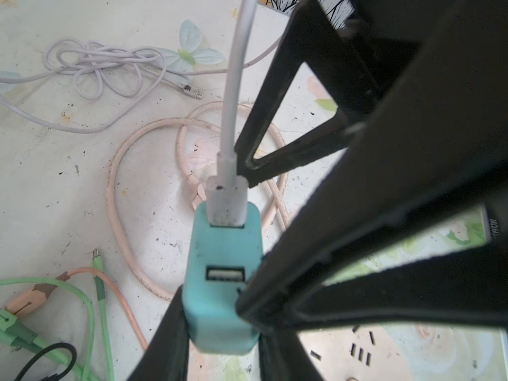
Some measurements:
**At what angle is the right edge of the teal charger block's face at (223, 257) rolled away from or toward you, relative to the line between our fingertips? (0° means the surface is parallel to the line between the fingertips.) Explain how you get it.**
Normal (right, down, forward): (0.11, -0.57, -0.81)
Line between the fingertips: (0.99, -0.01, 0.14)
Result: 0 deg.

